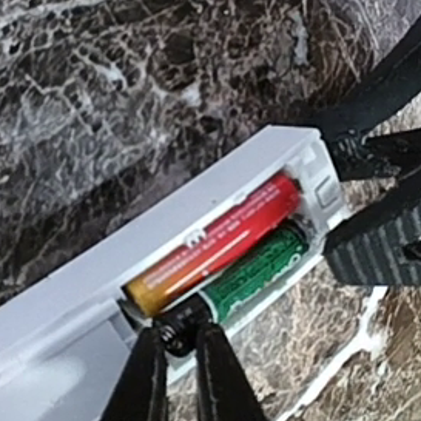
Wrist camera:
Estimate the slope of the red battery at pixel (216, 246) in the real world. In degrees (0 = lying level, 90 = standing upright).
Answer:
1 deg
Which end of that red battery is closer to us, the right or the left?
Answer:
the left end
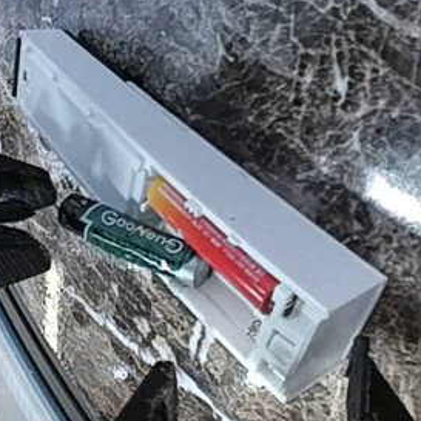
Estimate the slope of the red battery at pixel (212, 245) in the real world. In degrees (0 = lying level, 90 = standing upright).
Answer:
1 deg
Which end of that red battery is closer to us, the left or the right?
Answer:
the right end
